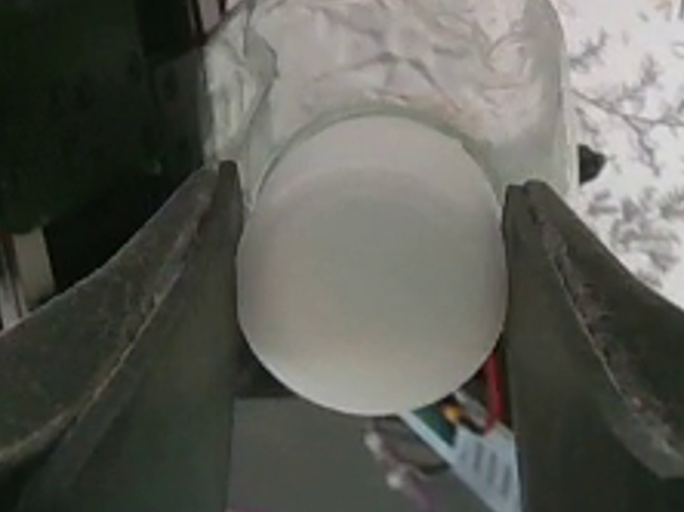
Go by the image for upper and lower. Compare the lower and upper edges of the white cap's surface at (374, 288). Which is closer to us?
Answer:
the upper edge
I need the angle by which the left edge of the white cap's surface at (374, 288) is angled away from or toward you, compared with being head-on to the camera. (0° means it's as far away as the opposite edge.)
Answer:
toward me by 3°
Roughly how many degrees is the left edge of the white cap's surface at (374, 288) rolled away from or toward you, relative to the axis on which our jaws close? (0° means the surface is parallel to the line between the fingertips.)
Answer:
toward me by 3°
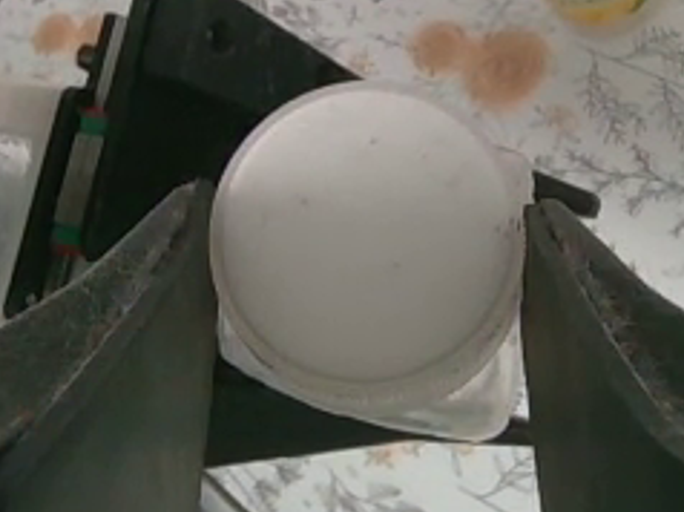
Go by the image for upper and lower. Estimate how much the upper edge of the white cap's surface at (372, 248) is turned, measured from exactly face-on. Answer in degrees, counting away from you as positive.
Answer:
-5
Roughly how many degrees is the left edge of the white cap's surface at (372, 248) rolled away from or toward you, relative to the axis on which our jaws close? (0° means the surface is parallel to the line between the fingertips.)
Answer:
away from me by 3°
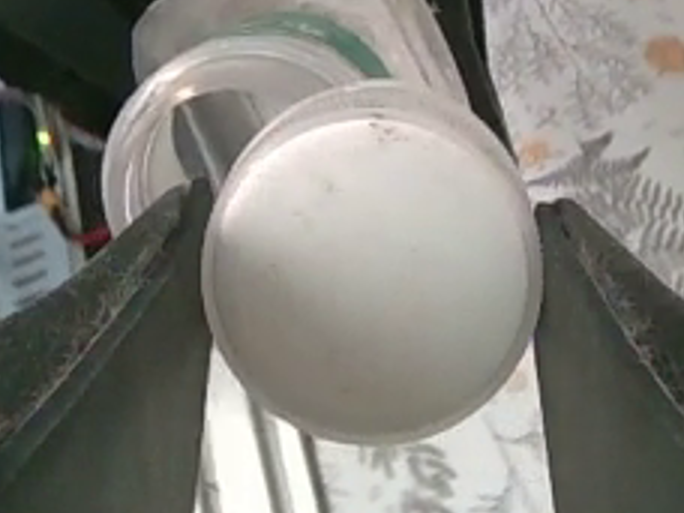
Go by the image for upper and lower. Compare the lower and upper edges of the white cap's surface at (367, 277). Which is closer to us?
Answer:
the upper edge
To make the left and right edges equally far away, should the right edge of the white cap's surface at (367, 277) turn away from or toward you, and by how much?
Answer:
turn it away from me by 4°
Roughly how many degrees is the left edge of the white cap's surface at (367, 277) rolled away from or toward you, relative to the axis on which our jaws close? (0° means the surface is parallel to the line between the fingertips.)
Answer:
away from me by 3°
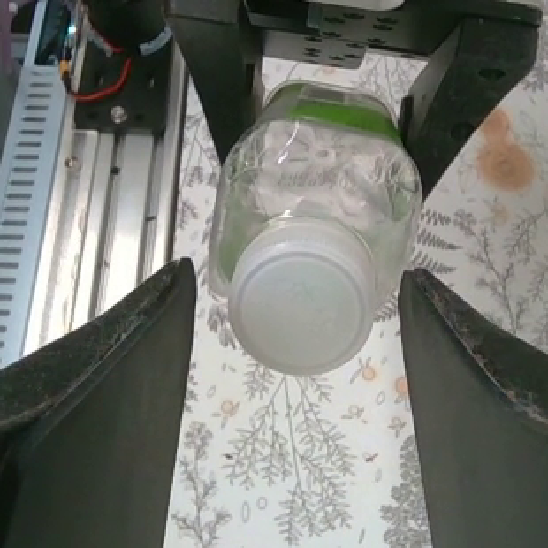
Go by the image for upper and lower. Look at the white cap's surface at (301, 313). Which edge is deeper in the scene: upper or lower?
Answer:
the lower edge
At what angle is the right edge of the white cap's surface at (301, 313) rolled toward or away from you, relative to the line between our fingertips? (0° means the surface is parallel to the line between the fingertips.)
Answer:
toward me by 1°
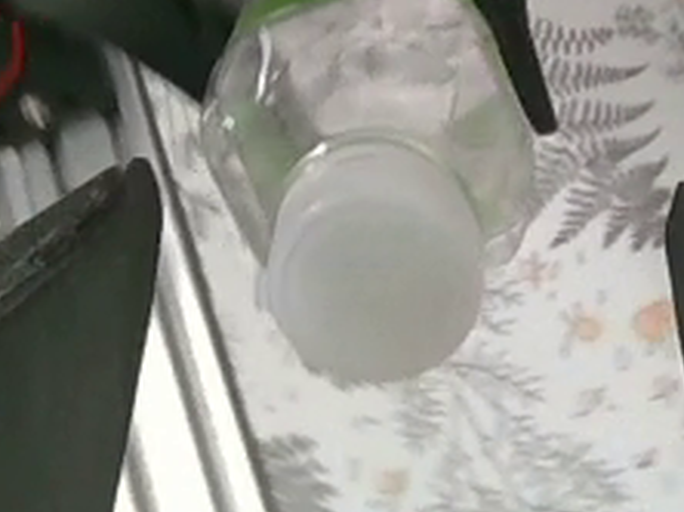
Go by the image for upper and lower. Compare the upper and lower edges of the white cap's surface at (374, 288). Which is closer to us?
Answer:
the upper edge
